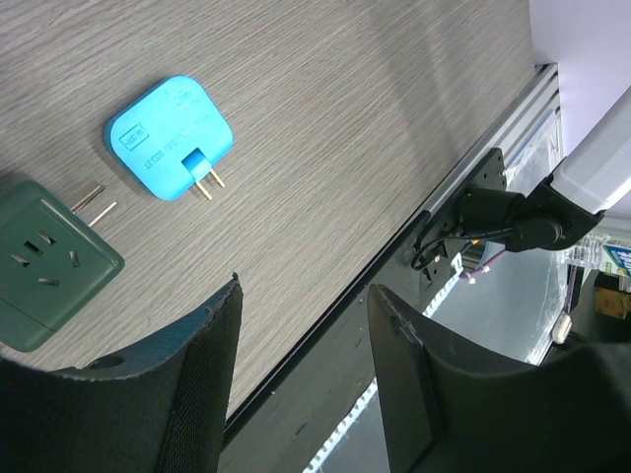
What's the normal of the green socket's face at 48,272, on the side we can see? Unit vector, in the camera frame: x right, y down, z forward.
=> x=0.65, y=0.17, z=-0.74
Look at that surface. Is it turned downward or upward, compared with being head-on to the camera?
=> Downward.
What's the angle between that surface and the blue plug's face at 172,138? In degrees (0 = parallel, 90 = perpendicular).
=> 2 degrees.
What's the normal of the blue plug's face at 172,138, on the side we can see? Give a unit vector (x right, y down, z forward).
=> x=0.64, y=0.19, z=-0.74
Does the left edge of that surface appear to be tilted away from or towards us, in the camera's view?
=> Towards us.
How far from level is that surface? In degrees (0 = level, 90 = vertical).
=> 0 degrees.
